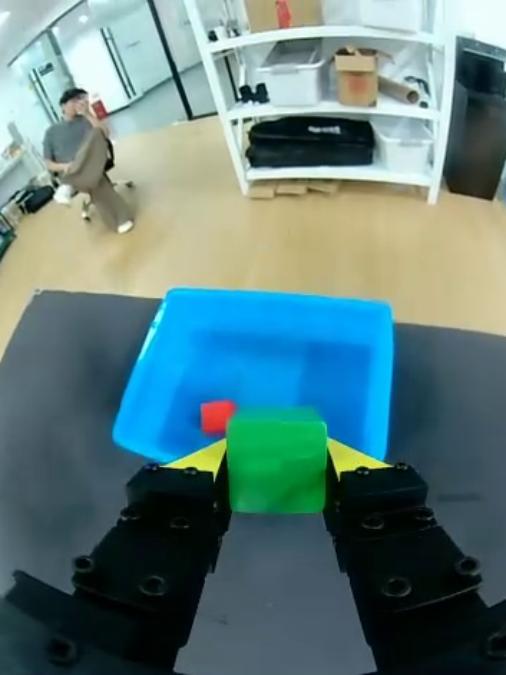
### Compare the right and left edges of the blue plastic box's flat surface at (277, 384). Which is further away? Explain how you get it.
Normal (right, down, forward): x=-0.23, y=-0.46, z=-0.86
Result: left

